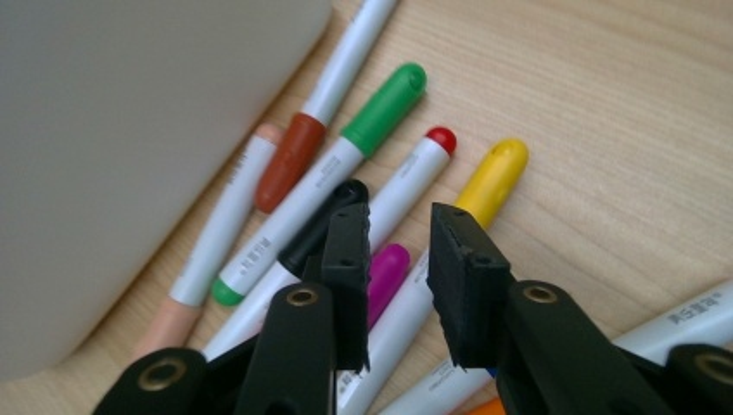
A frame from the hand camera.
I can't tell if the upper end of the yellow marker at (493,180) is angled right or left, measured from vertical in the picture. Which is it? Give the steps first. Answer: Ends: upper (520,139); lower (468,219)
Result: Right
